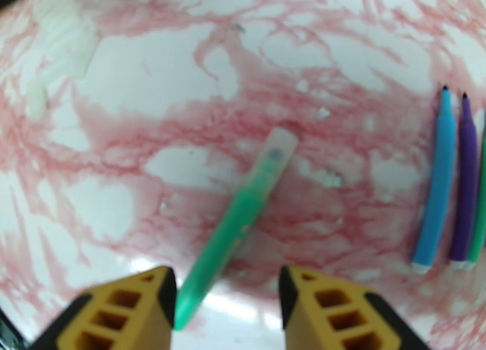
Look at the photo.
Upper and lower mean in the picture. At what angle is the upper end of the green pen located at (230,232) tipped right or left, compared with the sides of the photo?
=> Right by 31°
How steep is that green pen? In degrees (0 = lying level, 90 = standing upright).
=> 6°
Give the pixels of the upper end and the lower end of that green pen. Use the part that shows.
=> (288,131) and (169,327)
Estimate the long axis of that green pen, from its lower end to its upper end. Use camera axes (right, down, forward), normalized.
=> (0.50, -0.86, 0.10)
